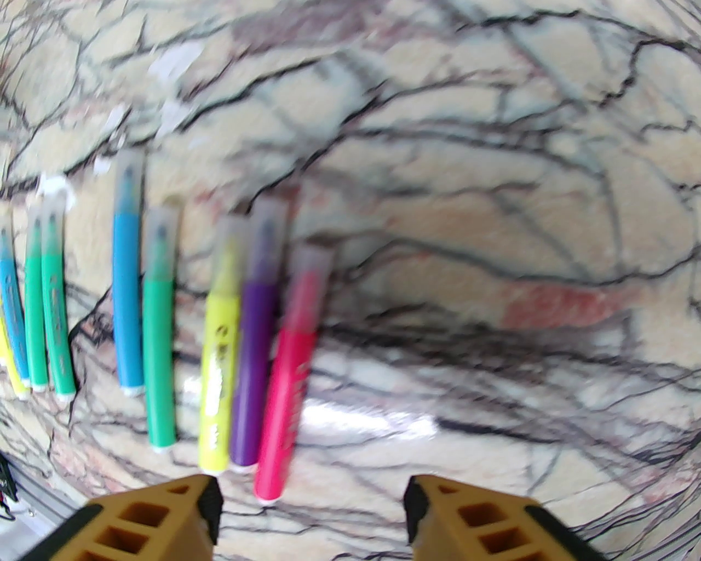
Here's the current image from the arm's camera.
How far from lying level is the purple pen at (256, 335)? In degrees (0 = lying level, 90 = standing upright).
5°.
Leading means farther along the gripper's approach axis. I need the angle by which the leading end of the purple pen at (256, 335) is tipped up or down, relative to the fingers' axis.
64° up.
